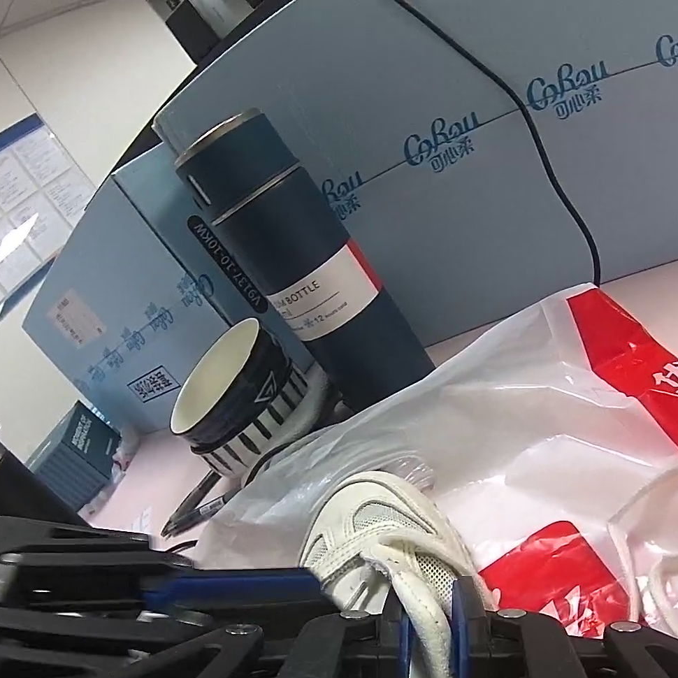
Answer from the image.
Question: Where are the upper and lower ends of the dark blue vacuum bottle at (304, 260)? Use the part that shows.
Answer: (217, 125) and (391, 397)

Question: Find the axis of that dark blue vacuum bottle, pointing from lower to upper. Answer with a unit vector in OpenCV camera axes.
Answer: x=-0.52, y=-0.79, z=-0.32

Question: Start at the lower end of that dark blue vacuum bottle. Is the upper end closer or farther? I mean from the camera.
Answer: closer

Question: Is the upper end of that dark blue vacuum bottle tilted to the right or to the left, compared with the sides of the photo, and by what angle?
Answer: 33° left

